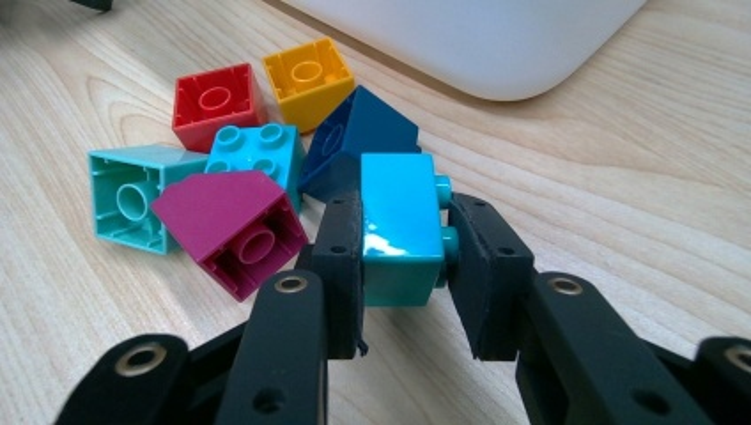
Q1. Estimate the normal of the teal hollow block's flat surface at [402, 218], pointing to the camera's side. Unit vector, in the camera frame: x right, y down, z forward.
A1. [0.03, -0.65, -0.76]

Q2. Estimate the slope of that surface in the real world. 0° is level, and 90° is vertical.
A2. 10 deg

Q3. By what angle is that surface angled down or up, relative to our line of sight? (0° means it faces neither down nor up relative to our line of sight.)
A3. 40 deg up

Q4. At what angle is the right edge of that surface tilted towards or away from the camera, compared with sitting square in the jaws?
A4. 1 deg away

